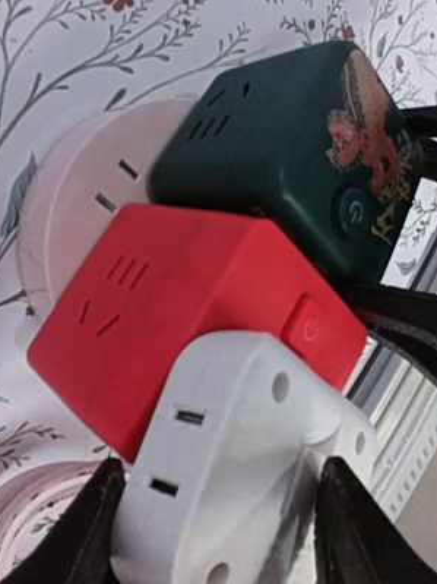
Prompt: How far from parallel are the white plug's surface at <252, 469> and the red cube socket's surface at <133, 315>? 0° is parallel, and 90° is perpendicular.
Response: 90°.

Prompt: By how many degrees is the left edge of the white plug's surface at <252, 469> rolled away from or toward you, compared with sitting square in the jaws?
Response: Toward by 49°.

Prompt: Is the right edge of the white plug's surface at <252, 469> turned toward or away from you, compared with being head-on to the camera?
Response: Away.

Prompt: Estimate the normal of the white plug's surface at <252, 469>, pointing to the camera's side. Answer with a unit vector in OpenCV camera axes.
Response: (0.75, 0.02, -0.66)

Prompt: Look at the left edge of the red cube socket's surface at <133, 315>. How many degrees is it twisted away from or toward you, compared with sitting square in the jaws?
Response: Away by 35°.

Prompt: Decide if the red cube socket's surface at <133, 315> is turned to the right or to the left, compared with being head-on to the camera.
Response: Left.

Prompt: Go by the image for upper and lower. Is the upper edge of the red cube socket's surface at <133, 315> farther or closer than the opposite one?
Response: Farther.

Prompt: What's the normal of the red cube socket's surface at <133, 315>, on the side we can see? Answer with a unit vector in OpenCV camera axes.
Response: (-0.58, -0.47, -0.66)

